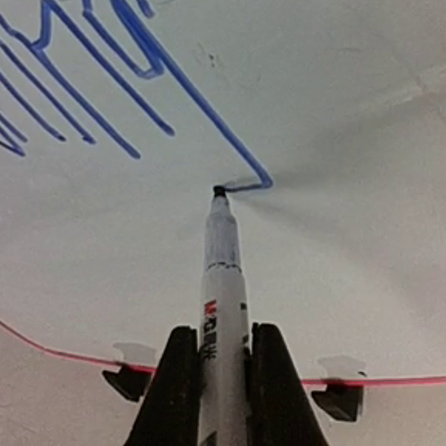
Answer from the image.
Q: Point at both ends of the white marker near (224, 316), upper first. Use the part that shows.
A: (225, 187) and (223, 445)
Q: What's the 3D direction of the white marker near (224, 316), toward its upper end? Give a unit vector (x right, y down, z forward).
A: [0.01, -0.51, 0.86]
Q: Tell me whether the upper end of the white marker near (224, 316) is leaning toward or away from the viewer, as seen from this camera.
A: away
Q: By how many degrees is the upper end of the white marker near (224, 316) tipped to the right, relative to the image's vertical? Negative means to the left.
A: 0
